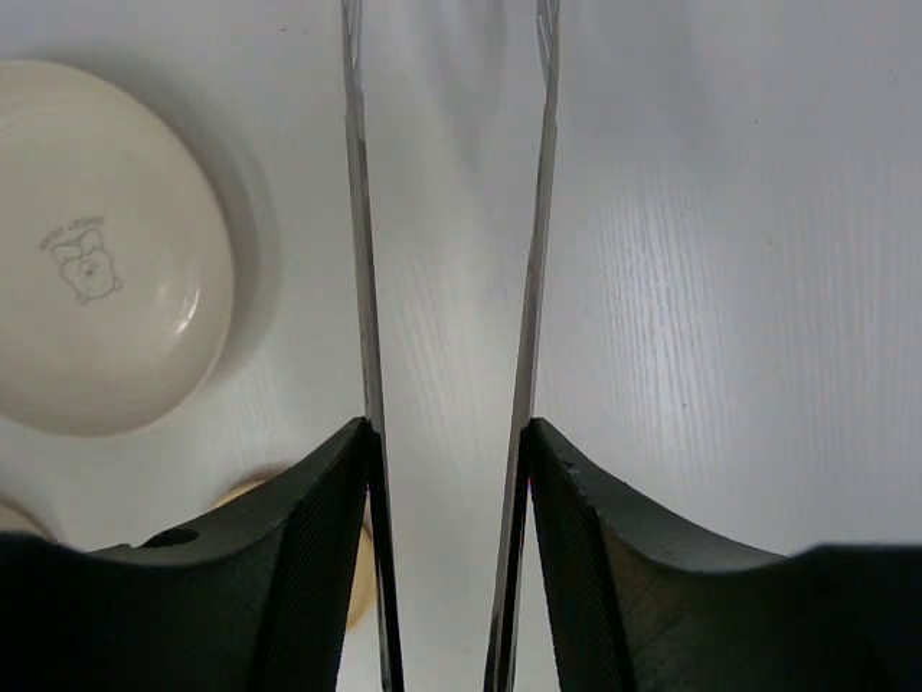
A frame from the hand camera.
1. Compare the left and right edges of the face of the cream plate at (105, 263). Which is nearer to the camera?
The right edge
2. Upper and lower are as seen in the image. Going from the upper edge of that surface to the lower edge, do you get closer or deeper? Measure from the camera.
Deeper
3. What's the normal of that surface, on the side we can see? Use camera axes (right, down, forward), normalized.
x=-0.09, y=0.24, z=-0.97
